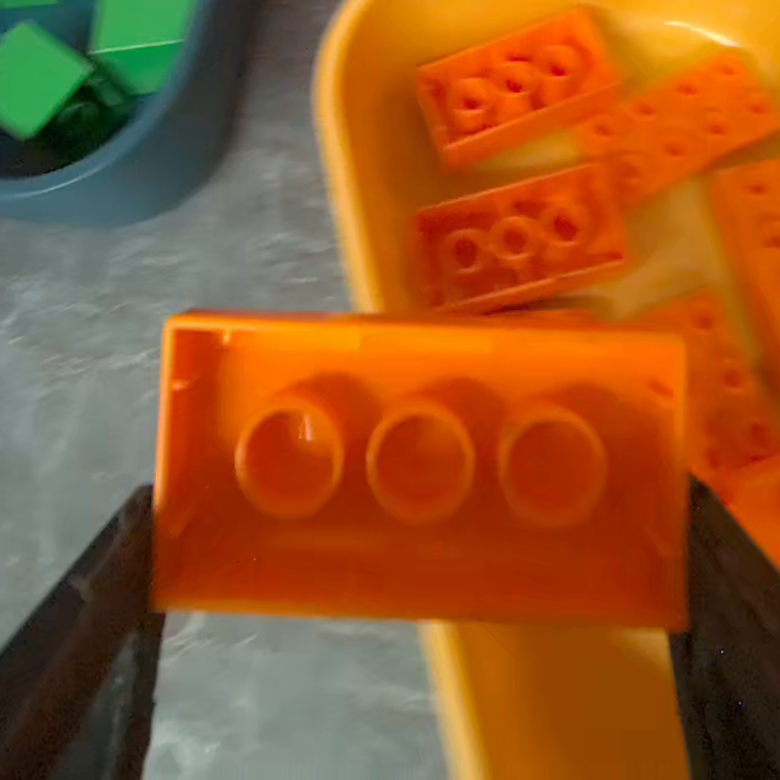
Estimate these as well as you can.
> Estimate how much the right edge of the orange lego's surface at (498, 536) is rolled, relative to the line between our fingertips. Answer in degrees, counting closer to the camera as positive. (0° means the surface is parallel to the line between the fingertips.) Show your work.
Normal (right, down, forward): (-0.03, 0.21, -0.98)
Line between the fingertips: (1.00, 0.00, -0.01)
Result: 1
